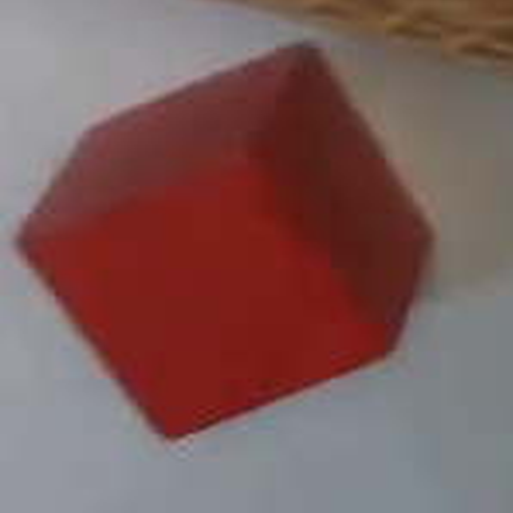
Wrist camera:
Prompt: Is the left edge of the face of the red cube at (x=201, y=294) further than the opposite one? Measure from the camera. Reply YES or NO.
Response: YES

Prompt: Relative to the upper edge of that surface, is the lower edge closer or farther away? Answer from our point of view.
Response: Farther away

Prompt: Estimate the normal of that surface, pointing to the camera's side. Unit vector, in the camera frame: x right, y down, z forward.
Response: (-0.21, 0.48, -0.85)

